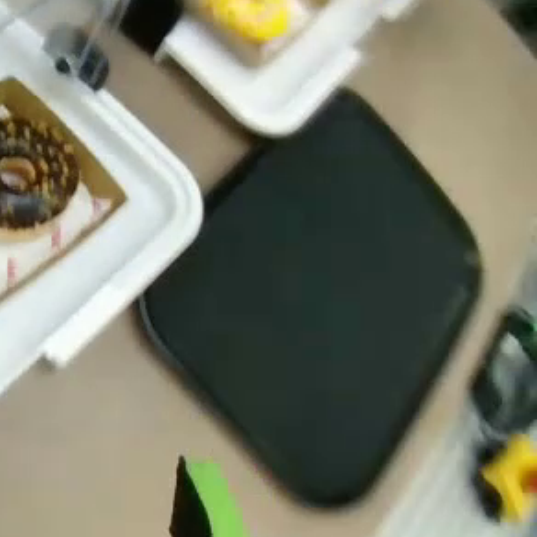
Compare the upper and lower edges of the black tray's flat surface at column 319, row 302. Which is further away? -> upper
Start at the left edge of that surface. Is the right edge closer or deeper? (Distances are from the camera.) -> deeper
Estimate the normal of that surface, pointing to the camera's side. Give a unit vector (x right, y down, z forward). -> x=0.52, y=-0.30, z=-0.80
